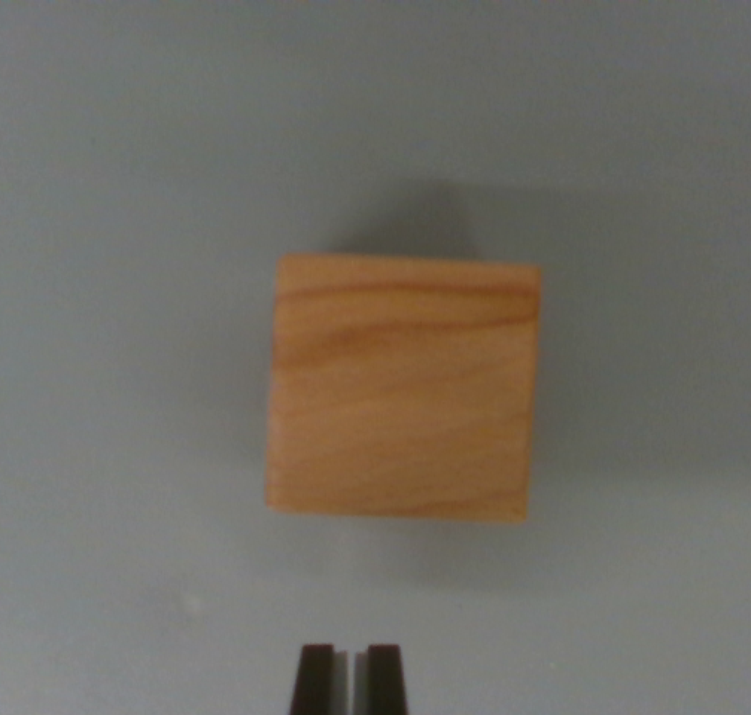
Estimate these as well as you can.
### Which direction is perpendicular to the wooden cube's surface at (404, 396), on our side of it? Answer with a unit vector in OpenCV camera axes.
(0.06, -0.01, -1.00)

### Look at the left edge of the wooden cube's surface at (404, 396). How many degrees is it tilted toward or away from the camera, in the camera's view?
5° toward the camera

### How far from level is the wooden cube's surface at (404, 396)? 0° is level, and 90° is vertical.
1°

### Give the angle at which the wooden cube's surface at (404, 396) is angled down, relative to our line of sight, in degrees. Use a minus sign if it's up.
2

